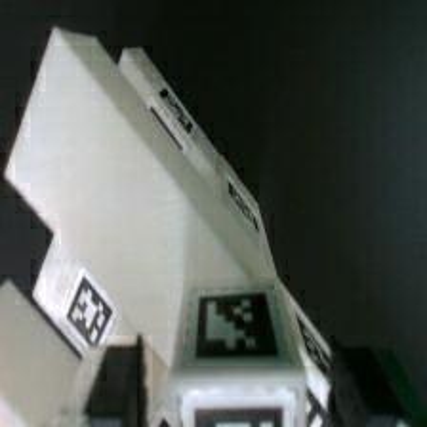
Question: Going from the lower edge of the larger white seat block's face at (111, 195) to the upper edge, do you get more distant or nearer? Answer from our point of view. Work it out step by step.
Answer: Normal (right, down, forward): x=-0.04, y=0.26, z=-0.96
Result: Nearer.

